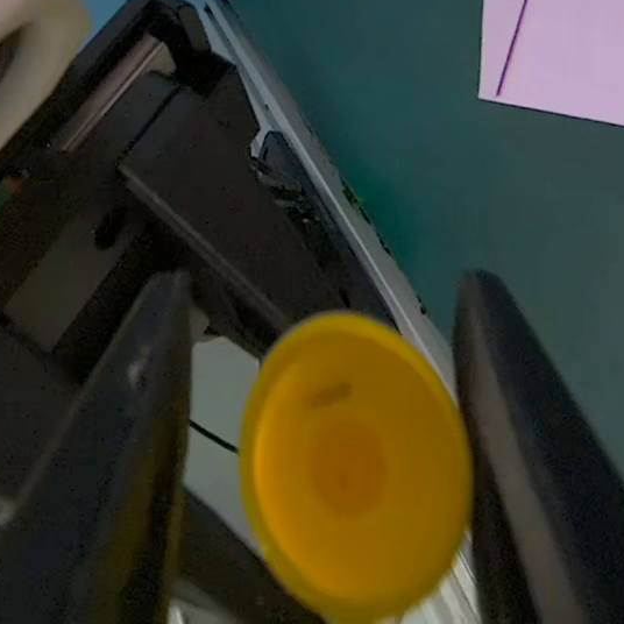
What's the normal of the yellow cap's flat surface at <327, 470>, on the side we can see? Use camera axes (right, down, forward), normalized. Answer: [-0.08, -0.11, -0.99]
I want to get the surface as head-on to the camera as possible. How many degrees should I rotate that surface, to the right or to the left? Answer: turn it 4 degrees to the right
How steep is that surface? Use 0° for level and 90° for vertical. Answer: 57 degrees
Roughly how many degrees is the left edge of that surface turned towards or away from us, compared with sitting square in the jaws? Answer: 5 degrees away from us
